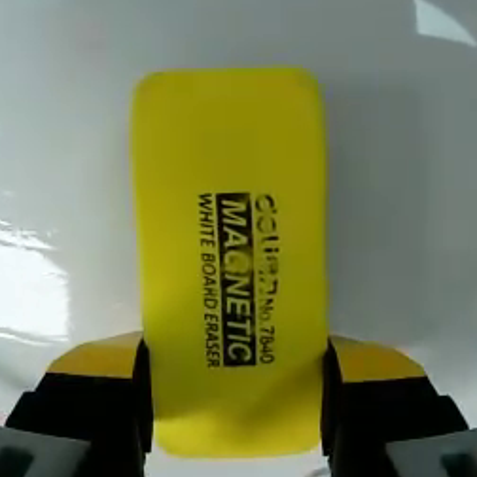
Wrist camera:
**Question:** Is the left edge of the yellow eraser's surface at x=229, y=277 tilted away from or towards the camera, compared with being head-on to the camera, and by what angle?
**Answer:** Away from the camera by 1°

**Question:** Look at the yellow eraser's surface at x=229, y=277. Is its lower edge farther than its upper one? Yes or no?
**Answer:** Yes

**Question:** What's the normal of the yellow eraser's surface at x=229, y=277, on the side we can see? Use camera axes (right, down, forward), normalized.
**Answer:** [0.01, 0.08, -1.00]

